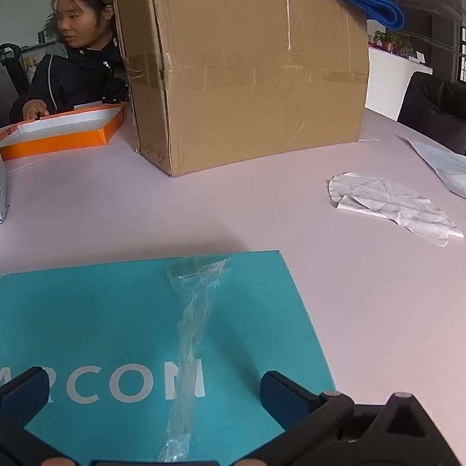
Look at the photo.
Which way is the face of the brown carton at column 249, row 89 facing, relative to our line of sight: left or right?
Right.
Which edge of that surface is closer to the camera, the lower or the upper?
The upper edge.
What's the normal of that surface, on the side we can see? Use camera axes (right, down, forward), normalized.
[0.57, 0.49, -0.66]
